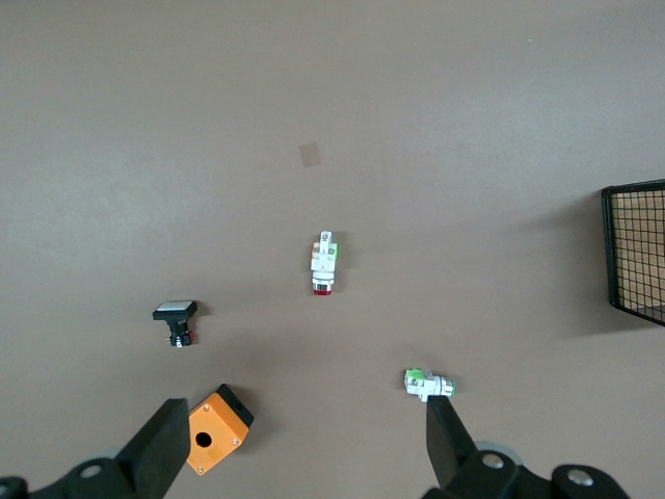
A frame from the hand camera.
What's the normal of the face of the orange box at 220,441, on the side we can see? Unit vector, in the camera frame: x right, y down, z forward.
[-0.05, 0.04, -1.00]
